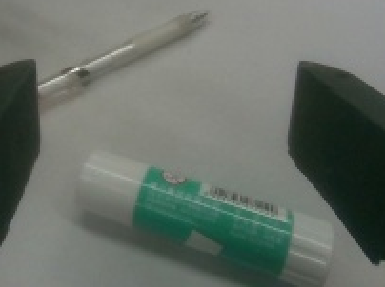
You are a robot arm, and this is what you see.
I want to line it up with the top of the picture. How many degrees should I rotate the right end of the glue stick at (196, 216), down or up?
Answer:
turn it up by 18 degrees
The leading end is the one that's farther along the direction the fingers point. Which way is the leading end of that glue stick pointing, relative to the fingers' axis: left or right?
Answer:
left
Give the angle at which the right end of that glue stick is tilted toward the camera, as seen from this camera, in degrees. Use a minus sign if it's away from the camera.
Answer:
3
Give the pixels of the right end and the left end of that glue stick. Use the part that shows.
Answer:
(330, 260) and (79, 177)
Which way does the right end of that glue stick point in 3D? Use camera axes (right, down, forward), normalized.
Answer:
x=0.96, y=0.26, z=-0.09
